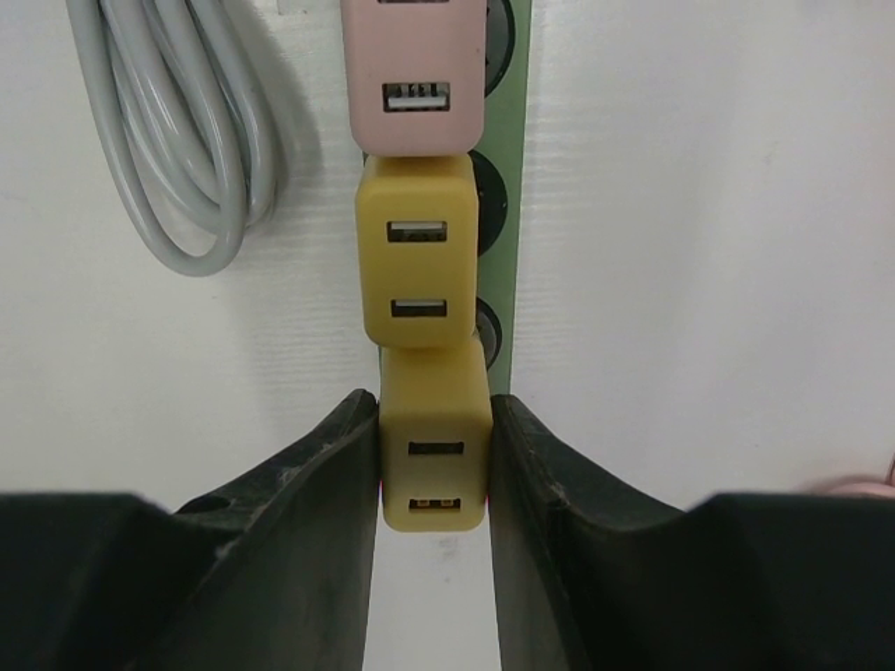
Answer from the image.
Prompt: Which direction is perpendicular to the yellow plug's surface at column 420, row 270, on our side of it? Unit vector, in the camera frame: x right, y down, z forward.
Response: x=0.02, y=0.50, z=-0.87

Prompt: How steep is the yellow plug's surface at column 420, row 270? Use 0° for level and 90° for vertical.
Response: 2°

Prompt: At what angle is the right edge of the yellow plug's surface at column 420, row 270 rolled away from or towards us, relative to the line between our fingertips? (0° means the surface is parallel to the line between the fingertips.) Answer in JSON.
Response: {"direction": "away", "degrees": 1}

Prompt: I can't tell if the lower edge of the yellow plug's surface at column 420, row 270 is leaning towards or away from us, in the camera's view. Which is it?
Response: away

